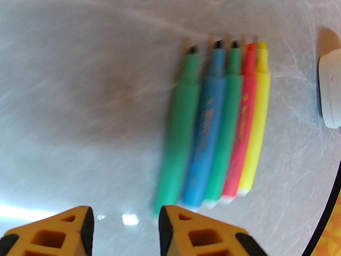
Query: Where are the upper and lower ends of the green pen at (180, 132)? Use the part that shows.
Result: (192, 46) and (162, 216)
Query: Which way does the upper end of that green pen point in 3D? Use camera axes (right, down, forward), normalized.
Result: (0.15, -0.98, -0.12)
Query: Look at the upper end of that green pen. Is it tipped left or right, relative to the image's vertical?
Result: Right
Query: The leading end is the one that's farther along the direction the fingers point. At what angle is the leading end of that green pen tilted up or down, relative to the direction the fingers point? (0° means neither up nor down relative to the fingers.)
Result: 63° up
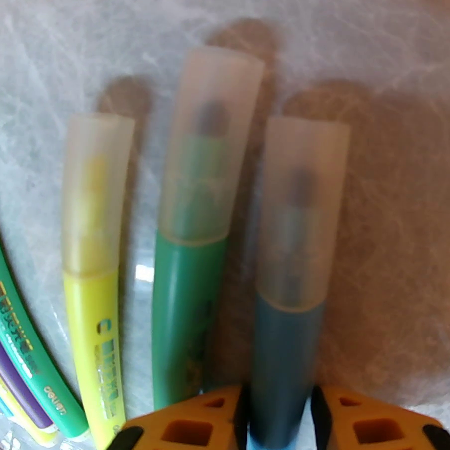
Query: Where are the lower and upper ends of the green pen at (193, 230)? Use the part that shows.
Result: (176, 412) and (229, 49)
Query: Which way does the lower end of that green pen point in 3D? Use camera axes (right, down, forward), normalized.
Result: (-0.17, 0.95, 0.27)
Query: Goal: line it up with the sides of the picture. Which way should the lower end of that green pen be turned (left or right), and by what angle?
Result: Turn it 8° right
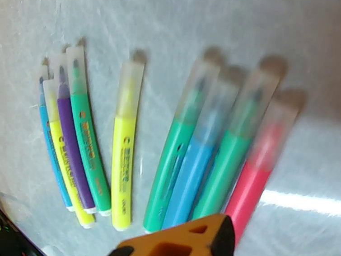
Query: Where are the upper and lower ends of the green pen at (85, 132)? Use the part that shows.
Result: (74, 46) and (108, 215)
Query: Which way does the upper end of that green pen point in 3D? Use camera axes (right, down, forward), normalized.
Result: (-0.18, -0.98, -0.10)
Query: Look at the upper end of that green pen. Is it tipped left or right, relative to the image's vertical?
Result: Left
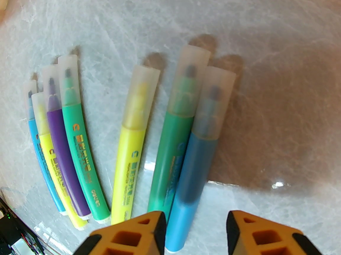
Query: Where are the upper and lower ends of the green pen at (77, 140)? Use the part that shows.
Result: (67, 55) and (103, 223)
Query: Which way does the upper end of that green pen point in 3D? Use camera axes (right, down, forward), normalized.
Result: (-0.15, -0.98, -0.16)
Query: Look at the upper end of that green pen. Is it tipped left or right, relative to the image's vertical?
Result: Left
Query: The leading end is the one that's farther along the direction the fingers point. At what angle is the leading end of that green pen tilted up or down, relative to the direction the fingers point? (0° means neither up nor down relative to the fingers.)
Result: 69° up
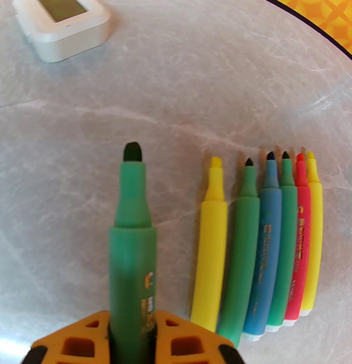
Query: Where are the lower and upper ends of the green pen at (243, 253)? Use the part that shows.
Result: (224, 345) and (248, 158)
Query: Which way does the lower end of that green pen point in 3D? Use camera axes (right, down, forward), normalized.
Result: (-0.10, 0.96, -0.25)
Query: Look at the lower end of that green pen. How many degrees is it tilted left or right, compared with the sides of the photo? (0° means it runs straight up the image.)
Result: 8° left
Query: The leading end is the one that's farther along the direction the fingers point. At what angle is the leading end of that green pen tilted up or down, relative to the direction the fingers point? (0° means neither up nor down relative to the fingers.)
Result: 53° up
